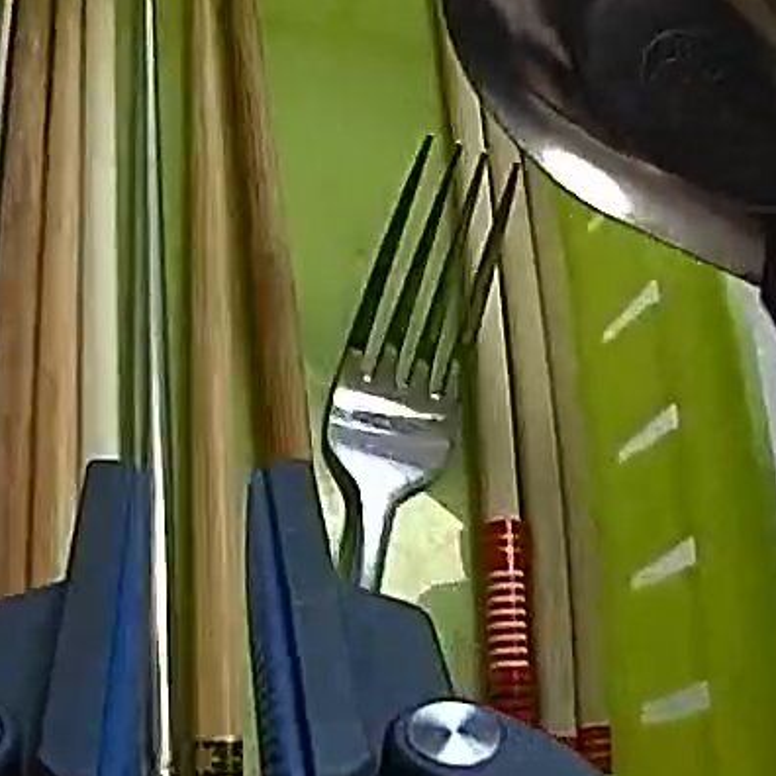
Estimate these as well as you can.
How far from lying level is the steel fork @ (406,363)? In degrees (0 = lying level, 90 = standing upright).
4 degrees.
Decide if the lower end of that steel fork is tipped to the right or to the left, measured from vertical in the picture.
Left.
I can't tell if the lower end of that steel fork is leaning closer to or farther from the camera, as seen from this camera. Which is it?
Closer.
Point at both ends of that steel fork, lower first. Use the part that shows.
(348,583) and (457,142)
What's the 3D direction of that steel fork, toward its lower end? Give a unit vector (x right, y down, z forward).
x=-0.21, y=0.85, z=-0.49
